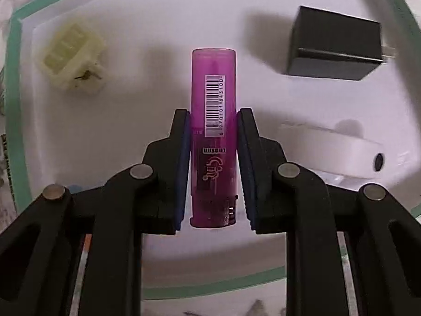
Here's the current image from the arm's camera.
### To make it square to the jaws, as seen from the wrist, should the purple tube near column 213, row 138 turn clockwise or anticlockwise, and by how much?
Turn it 2° anticlockwise

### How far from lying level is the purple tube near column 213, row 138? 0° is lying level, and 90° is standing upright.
9°

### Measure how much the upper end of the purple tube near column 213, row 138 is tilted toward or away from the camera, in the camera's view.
7° toward

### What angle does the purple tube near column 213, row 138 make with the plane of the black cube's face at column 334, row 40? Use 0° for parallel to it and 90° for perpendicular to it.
7°

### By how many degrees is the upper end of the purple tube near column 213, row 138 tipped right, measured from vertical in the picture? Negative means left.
2

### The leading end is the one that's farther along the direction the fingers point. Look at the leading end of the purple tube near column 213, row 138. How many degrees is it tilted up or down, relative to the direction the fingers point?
62° up

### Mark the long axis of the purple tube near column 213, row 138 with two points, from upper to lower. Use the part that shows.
column 216, row 48 and column 210, row 228

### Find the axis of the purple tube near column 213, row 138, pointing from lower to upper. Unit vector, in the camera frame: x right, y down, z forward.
x=0.03, y=-0.98, z=-0.17

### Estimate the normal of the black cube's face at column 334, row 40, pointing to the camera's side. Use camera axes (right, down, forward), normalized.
x=-0.07, y=0.04, z=-1.00

